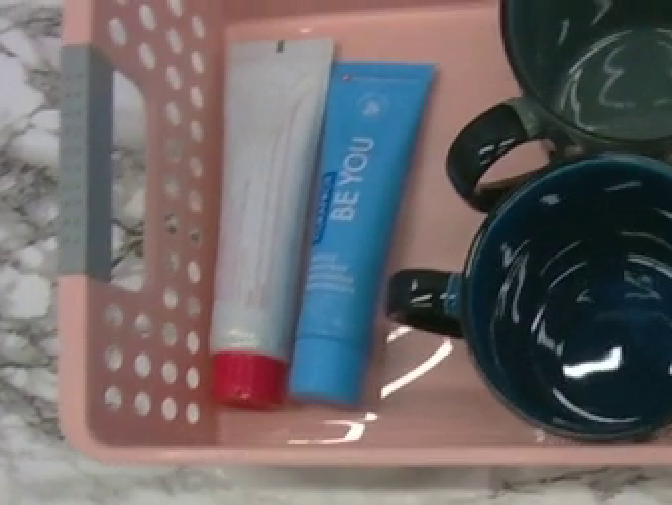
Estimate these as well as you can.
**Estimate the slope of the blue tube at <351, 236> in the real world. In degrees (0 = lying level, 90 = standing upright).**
9 degrees

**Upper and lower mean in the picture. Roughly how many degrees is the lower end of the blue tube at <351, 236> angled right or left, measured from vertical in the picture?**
9 degrees left

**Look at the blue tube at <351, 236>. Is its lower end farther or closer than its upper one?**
closer

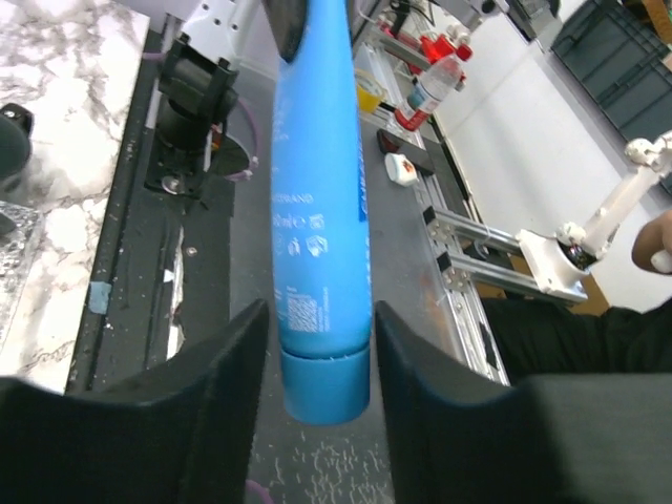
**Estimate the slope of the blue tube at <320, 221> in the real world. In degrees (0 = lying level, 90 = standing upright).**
37 degrees

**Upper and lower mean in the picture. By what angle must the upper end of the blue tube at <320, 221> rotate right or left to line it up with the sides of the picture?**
turn it 2 degrees right

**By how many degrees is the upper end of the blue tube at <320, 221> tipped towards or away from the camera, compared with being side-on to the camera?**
2 degrees towards

